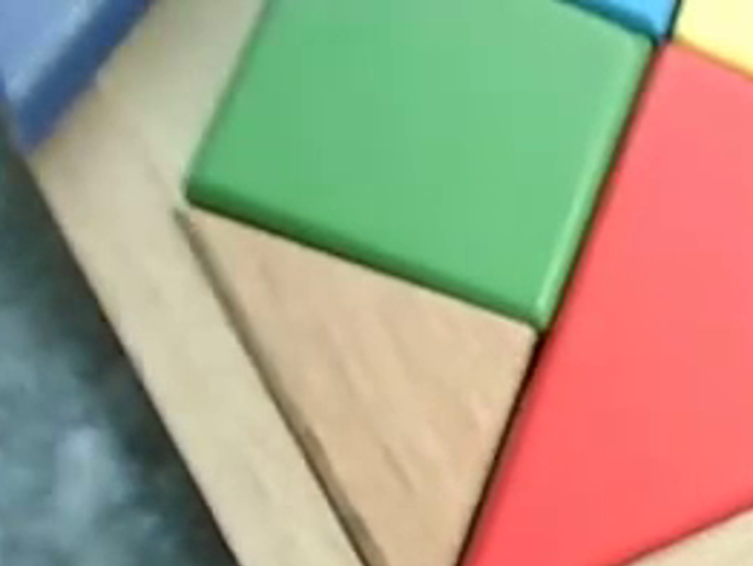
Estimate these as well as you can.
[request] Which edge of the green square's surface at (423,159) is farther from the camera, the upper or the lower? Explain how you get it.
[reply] Normal (right, down, forward): x=-0.11, y=-0.41, z=-0.90
Result: The upper edge
